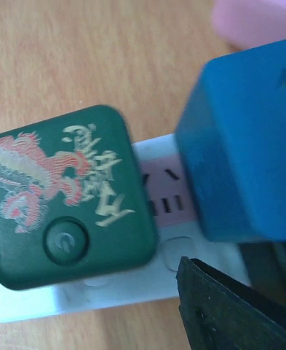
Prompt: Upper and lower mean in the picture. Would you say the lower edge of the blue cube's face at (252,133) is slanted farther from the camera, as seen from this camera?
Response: no

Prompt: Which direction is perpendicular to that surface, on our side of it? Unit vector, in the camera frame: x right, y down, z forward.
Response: [0.05, -0.19, -0.98]

